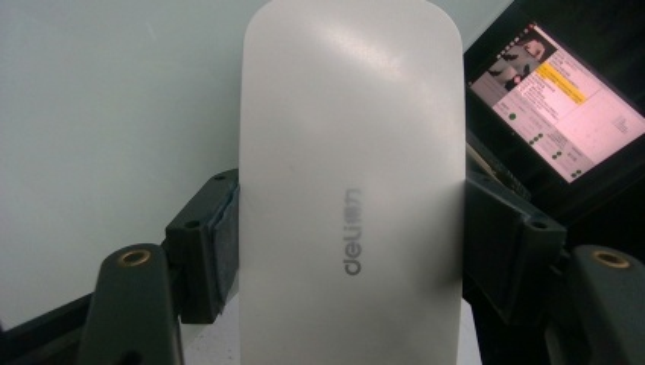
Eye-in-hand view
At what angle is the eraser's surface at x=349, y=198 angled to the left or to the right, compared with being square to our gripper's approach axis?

0 degrees

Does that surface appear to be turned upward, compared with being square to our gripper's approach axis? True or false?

True

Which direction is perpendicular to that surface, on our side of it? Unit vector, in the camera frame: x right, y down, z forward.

[0.01, -0.03, -1.00]

